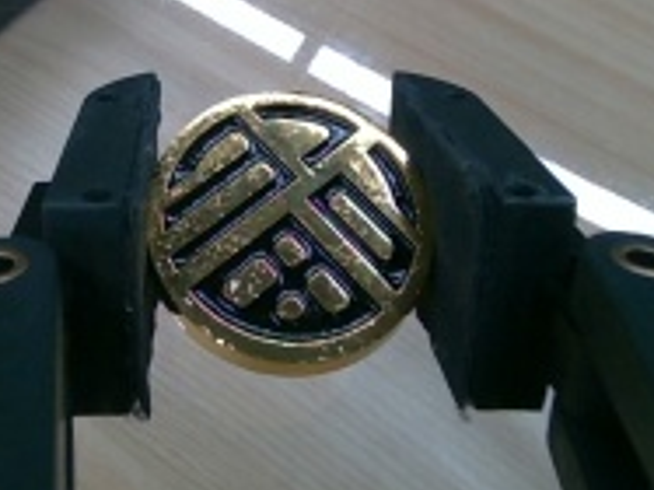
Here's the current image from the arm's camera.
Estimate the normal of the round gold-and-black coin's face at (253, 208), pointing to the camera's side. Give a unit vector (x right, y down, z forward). x=0.11, y=-0.32, z=-0.94
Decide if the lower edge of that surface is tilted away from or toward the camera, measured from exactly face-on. toward the camera
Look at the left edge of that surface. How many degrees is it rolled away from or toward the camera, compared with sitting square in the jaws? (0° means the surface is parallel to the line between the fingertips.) away from the camera by 2°
